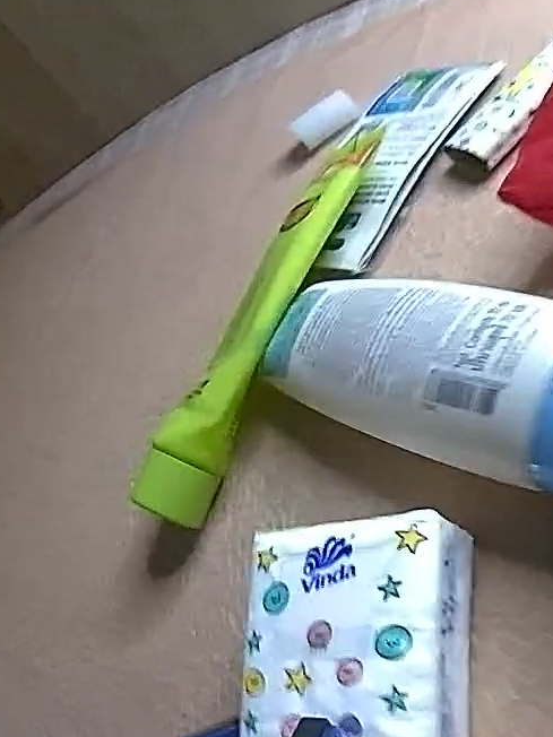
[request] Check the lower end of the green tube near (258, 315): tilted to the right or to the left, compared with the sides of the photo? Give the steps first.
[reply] Ends: lower (160, 517); upper (375, 124)
Result: to the left
